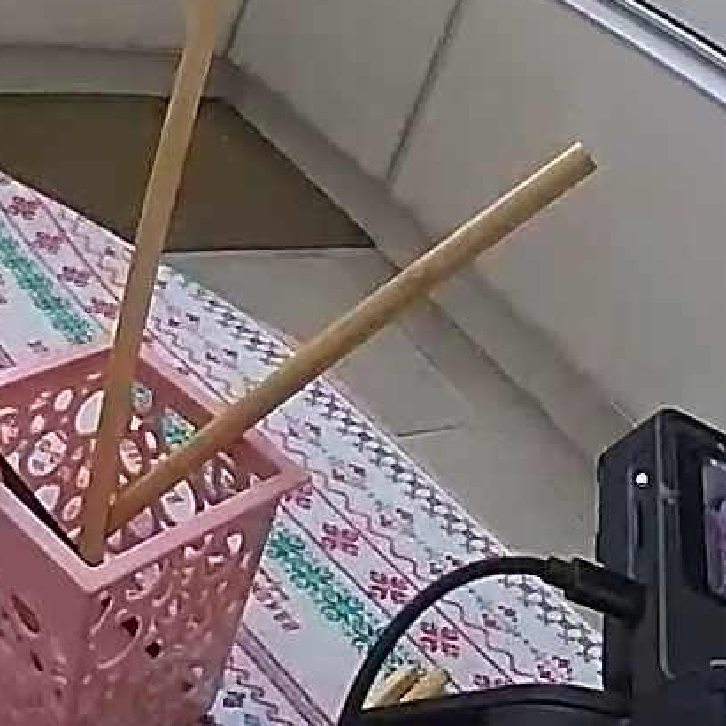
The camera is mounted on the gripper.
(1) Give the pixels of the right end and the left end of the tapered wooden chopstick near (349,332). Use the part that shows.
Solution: (590,156) and (115,517)
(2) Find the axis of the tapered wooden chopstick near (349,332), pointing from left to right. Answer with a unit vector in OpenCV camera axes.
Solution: [0.78, -0.59, -0.20]
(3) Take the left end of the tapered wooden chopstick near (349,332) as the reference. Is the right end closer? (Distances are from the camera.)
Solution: Yes.
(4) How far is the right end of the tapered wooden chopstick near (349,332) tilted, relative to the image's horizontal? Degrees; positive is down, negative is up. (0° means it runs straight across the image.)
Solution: -37
